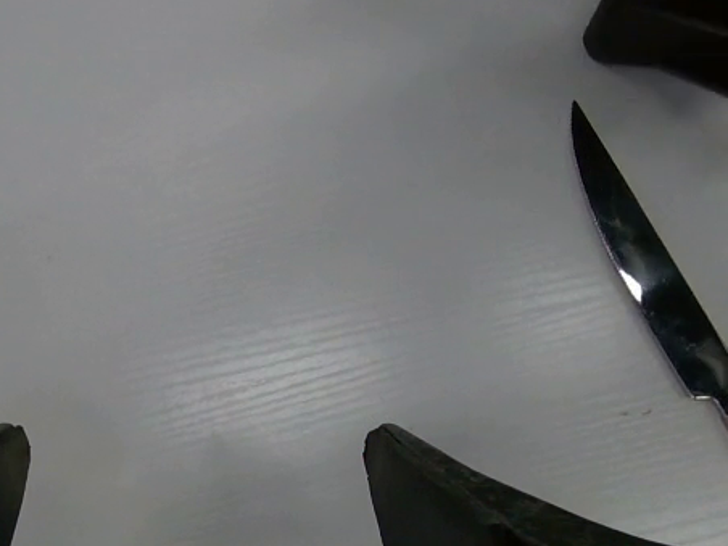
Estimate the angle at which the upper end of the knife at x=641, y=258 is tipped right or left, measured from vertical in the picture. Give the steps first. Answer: Ends: upper x=566, y=107; lower x=720, y=417
Result: 26 deg left.
